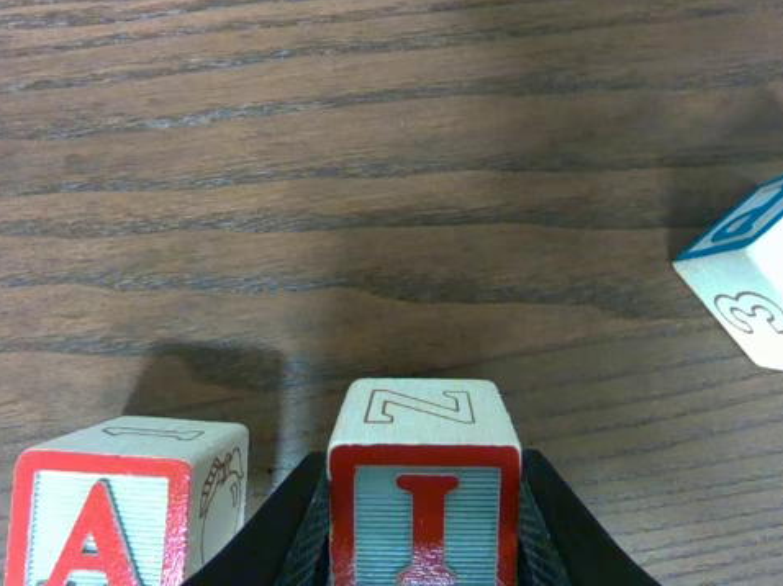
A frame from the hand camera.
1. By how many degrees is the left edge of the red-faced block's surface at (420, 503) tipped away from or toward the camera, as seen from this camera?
0 degrees
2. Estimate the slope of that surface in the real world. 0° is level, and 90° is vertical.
6 degrees
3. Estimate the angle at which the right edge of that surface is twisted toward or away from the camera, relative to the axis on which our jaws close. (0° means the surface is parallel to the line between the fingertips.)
0 degrees
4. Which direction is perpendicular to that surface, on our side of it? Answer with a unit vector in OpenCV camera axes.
[-0.05, 0.06, -1.00]
